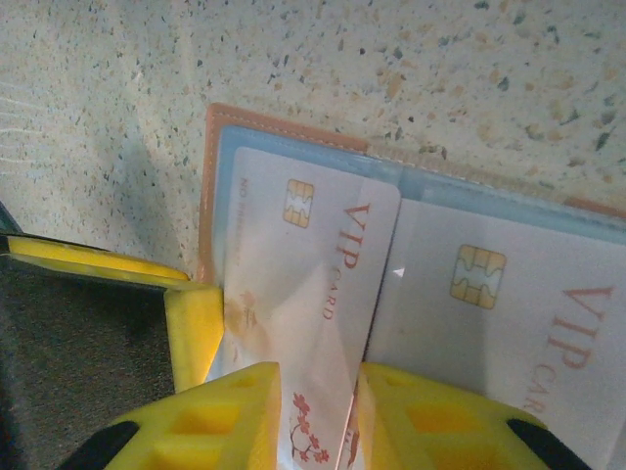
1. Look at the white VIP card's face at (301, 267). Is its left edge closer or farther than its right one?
farther
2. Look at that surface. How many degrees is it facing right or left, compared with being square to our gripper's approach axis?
40 degrees left
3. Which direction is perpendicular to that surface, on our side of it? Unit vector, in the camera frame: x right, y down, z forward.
[-0.62, 0.05, -0.78]
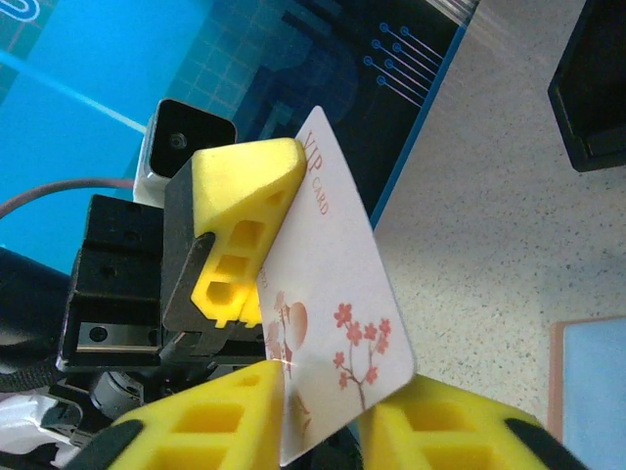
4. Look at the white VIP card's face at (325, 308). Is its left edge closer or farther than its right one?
farther
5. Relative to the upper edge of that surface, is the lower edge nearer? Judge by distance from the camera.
yes
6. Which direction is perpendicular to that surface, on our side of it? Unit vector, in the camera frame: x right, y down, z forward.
[-0.84, -0.19, -0.50]
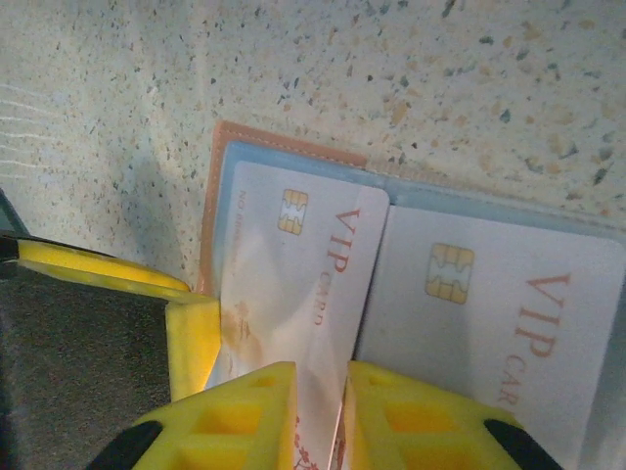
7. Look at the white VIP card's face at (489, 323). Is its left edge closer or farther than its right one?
farther
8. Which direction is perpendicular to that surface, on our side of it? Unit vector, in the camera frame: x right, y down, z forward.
[-0.59, -0.06, -0.81]
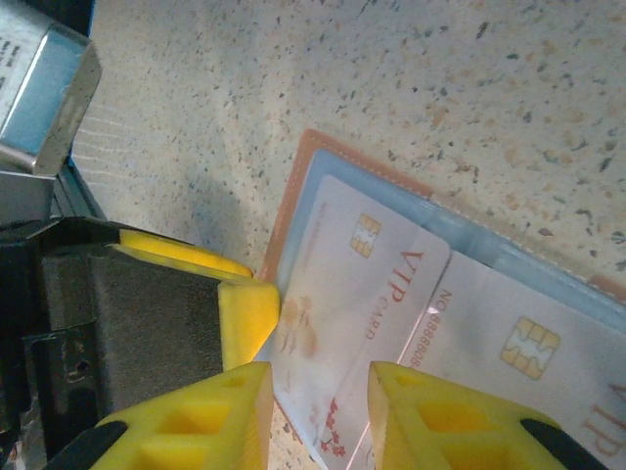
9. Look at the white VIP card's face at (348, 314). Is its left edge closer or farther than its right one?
farther
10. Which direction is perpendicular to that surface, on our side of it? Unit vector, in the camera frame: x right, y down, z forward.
[-0.73, -0.05, -0.68]
